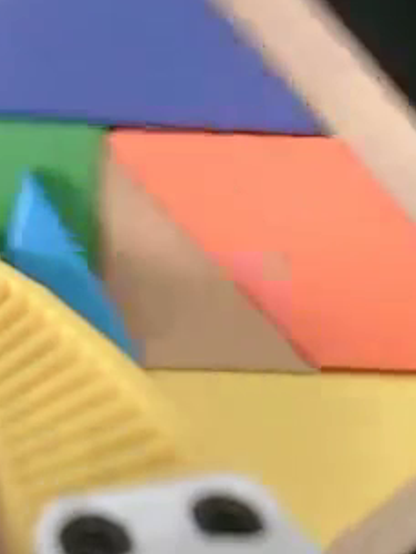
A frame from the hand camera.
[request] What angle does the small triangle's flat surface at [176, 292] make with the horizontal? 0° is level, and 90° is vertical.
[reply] 1°
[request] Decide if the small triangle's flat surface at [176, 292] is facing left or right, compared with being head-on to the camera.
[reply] right
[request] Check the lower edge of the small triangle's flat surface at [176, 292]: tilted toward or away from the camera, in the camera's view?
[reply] away
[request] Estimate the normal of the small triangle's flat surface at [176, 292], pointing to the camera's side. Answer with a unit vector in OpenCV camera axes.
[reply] (0.23, 0.27, -0.93)
